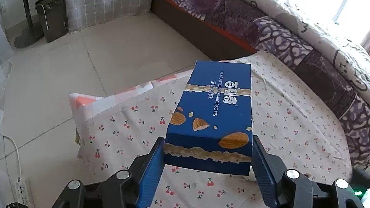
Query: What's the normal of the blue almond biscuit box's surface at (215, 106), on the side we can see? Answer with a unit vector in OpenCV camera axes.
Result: (-0.11, -0.72, -0.68)
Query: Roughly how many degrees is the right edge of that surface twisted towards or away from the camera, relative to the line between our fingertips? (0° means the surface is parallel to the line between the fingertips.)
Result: towards by 2°
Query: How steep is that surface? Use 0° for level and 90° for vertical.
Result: 17°
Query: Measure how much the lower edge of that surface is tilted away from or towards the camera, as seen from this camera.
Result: towards by 45°
